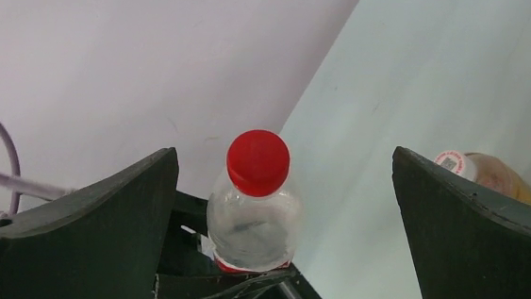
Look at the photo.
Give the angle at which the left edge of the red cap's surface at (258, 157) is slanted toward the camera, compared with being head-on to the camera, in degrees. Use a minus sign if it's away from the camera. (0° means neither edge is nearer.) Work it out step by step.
Normal (right, down, forward): [-0.01, -0.35, -0.94]
Result: -2
